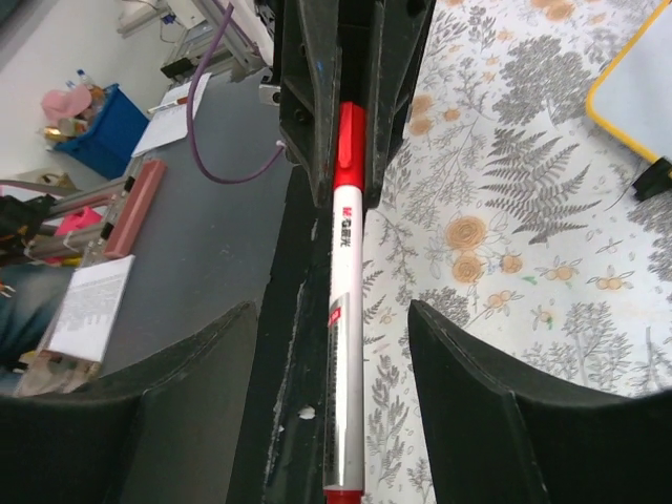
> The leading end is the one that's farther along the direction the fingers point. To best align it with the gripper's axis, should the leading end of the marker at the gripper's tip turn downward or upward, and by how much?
Turn it downward by 12°
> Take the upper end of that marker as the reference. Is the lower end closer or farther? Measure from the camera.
Closer
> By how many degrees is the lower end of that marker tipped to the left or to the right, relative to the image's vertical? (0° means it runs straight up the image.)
To the left by 1°
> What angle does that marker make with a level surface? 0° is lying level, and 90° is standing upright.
4°
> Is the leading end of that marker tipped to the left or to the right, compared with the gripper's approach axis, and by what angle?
To the right by 2°
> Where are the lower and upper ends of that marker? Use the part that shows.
(341, 503) and (350, 102)
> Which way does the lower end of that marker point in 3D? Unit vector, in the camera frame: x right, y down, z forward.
x=-0.03, y=0.88, z=-0.48
